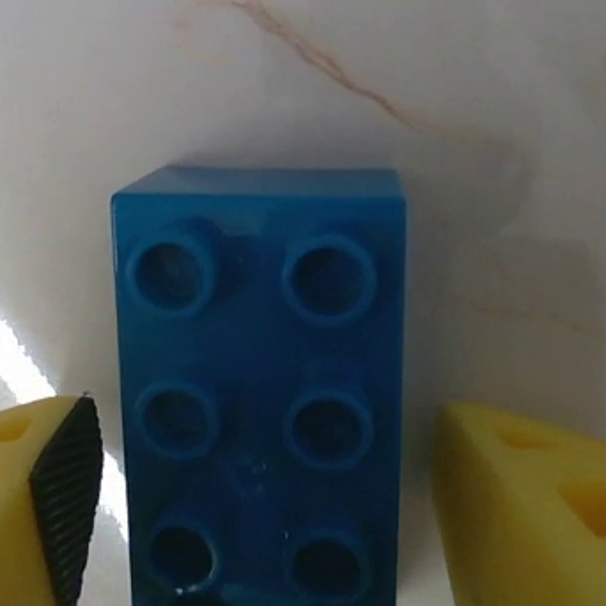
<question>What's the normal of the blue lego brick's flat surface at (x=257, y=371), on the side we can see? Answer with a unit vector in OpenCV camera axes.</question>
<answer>x=-0.07, y=0.30, z=-0.95</answer>
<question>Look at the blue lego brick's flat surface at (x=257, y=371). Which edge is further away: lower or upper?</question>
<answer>The lower edge.</answer>
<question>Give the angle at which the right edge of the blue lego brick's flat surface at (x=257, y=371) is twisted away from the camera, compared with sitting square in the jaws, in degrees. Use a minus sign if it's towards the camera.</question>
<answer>-7</answer>
